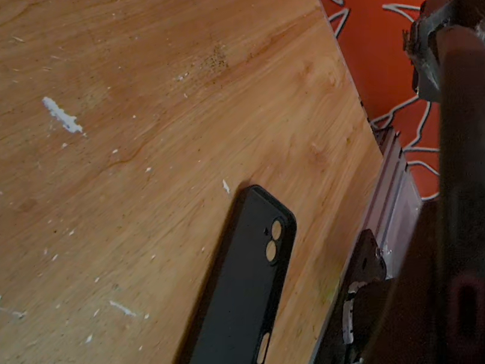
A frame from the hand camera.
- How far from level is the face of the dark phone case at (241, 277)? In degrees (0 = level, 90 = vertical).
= 3°
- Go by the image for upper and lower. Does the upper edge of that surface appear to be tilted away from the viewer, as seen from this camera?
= Yes
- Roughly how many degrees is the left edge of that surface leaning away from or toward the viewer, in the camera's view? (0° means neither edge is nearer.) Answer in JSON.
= {"direction": "toward", "degrees": 53}
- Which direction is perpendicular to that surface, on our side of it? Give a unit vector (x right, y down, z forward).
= x=0.79, y=-0.15, z=-0.59
